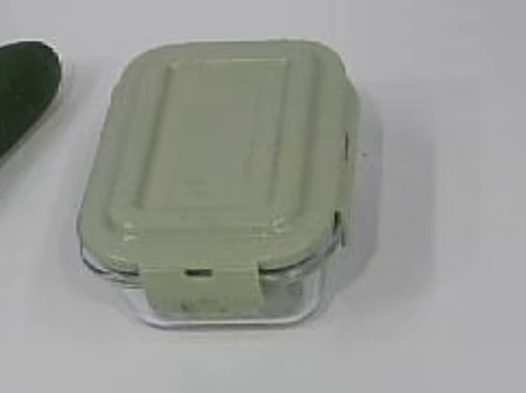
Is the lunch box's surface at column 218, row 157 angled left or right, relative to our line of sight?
Left

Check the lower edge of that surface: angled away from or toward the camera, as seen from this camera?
Toward

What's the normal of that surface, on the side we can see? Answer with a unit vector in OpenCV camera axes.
[-0.13, -0.75, -0.65]

